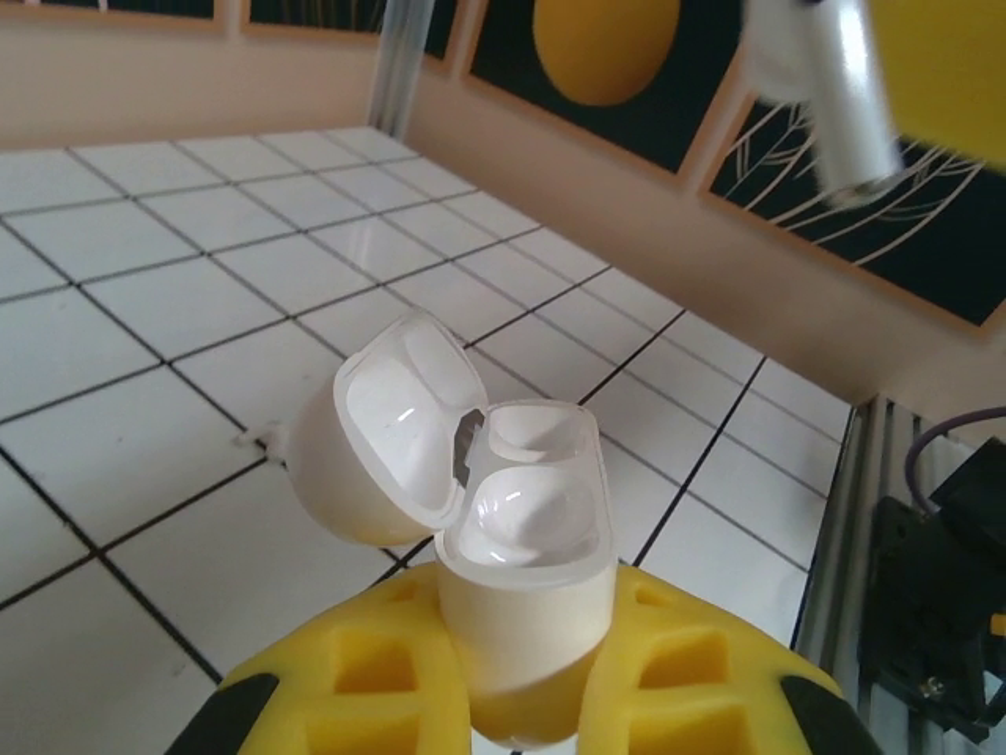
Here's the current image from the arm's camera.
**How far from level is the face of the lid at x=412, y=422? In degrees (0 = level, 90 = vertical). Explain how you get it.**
Normal (right, down, forward): x=0.79, y=-0.54, z=-0.27
Up: x=0.31, y=-0.76, z=-0.57
Result: 35°.

